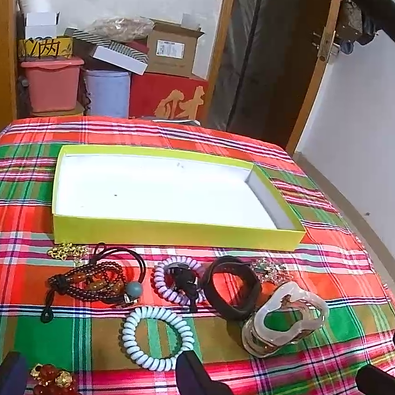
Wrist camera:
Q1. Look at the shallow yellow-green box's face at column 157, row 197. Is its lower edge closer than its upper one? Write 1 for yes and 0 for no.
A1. 1

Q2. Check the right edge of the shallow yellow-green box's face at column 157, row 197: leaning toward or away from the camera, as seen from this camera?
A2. away

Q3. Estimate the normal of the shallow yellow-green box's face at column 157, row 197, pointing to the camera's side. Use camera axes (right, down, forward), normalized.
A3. (0.30, -0.79, -0.53)

